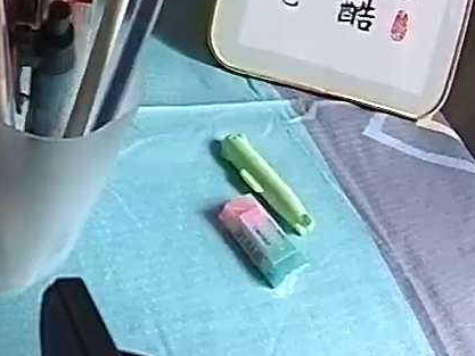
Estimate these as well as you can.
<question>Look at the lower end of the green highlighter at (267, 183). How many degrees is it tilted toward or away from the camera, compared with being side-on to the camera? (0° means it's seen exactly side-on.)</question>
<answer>13° toward</answer>
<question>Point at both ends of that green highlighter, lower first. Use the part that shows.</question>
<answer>(309, 231) and (224, 136)</answer>
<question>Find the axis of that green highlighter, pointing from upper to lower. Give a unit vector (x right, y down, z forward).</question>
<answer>x=0.66, y=0.71, z=-0.26</answer>
